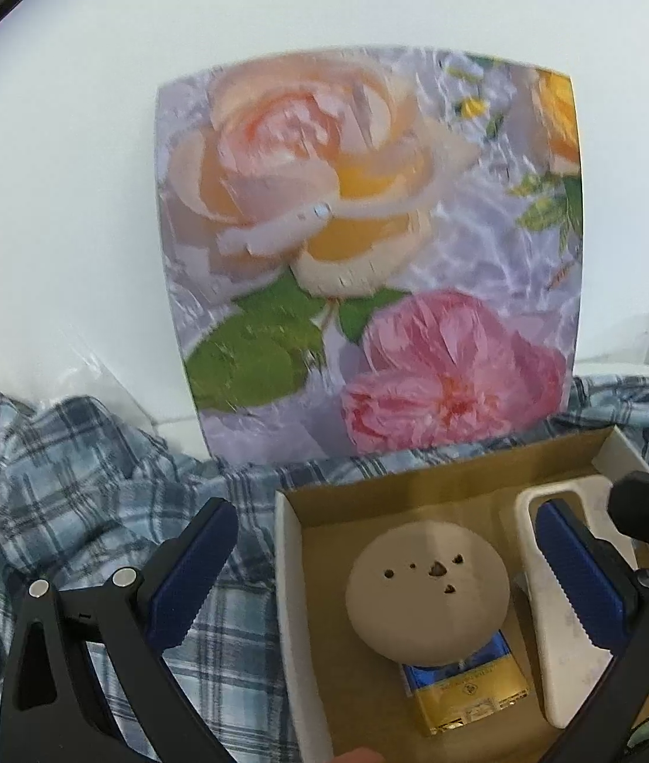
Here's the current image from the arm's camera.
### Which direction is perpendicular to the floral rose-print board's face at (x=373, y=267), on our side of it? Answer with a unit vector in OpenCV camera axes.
[-0.02, 0.38, -0.93]

